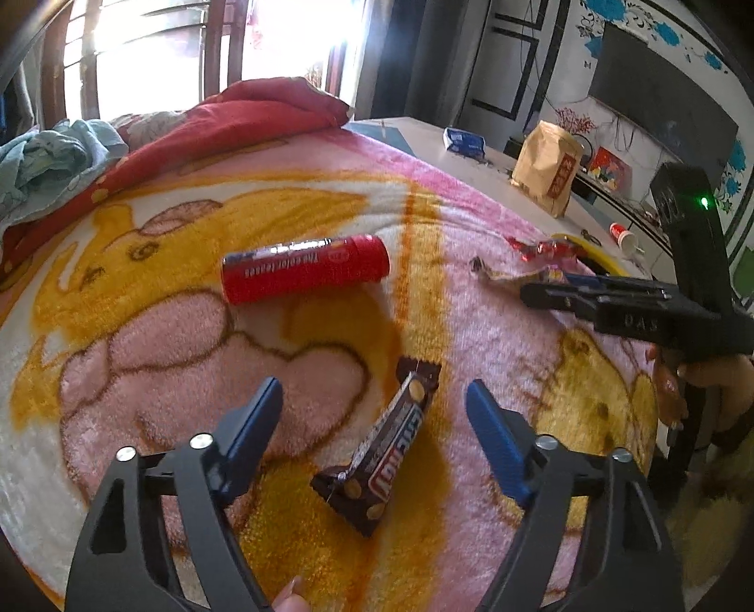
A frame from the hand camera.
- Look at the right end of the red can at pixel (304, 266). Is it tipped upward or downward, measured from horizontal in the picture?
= upward
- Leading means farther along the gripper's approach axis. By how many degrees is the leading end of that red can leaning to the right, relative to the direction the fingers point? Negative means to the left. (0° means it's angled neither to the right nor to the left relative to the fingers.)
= 69
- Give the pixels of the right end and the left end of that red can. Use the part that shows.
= (388, 254) and (221, 282)
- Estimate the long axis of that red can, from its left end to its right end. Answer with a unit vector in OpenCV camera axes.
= [0.92, -0.18, 0.34]
